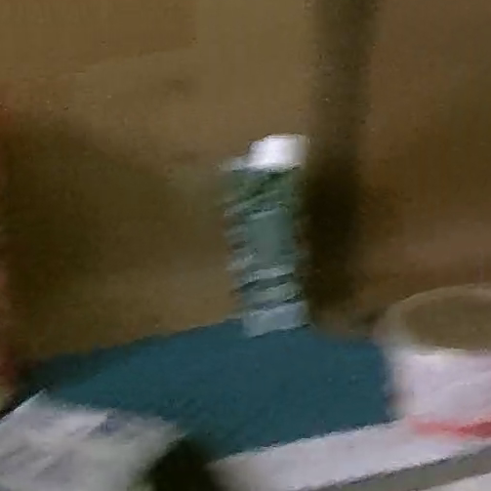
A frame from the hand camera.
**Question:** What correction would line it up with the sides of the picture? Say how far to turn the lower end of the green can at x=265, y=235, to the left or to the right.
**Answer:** turn it left by 4 degrees

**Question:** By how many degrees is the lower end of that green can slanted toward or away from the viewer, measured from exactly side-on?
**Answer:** away by 10 degrees

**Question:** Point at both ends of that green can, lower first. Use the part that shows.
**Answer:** x=274, y=334 and x=259, y=135

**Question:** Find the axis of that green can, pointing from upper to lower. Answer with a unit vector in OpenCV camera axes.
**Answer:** (0.09, 0.98, 0.19)

